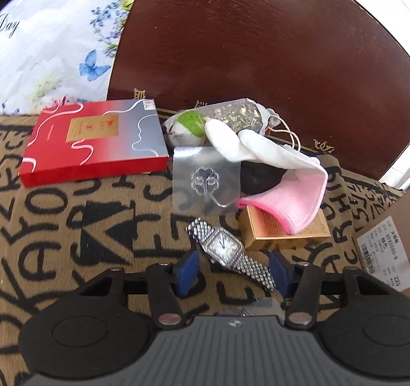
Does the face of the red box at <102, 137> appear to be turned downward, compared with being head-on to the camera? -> no
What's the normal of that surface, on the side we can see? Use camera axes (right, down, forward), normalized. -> [0.24, -0.59, -0.77]
